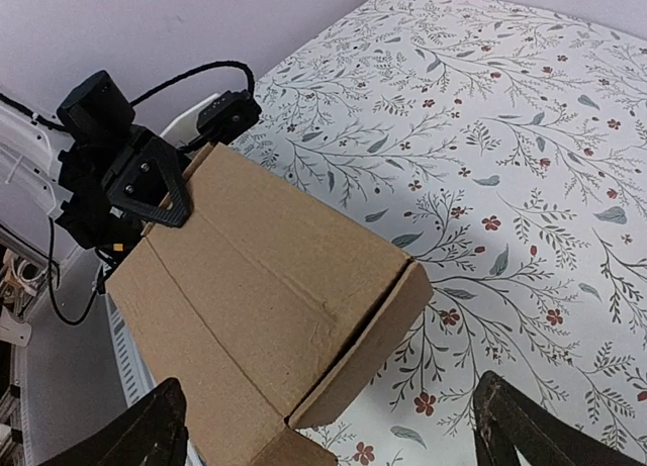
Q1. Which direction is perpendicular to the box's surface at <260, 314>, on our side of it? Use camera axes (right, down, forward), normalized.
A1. (-0.40, -0.41, -0.82)

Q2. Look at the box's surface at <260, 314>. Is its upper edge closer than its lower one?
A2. nope

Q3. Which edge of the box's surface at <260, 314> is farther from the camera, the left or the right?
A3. left

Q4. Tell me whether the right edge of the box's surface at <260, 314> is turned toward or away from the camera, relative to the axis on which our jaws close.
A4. toward

